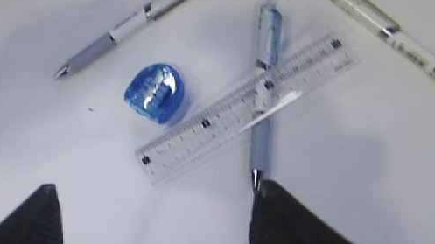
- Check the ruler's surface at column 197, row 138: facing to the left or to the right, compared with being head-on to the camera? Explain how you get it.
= Normal (right, down, forward): [-0.15, -0.27, -0.95]
Result: To the left
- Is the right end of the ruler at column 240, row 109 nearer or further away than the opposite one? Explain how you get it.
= Ends: right column 345, row 42; left column 144, row 170
Axis, left to right (right, down, forward): [0.84, -0.54, 0.08]
Result: Further away
